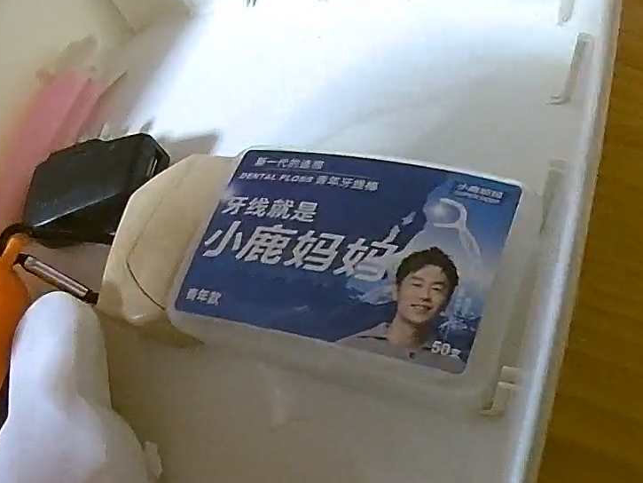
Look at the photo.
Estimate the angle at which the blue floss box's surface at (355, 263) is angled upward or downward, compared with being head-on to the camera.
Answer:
Up by 27 degrees.
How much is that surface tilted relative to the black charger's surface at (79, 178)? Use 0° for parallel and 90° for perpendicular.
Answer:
6 degrees.
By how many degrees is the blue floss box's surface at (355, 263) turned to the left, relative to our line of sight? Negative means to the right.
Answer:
16
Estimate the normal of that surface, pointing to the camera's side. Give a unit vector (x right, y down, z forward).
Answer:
[-0.30, -0.47, -0.83]
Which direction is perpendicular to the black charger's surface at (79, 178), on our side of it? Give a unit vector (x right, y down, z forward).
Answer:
[-0.22, -0.42, -0.88]
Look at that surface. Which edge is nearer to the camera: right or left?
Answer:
Right.
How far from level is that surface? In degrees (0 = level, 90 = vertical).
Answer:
6 degrees.
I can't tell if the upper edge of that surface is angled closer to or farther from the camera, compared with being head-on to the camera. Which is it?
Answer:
Farther.
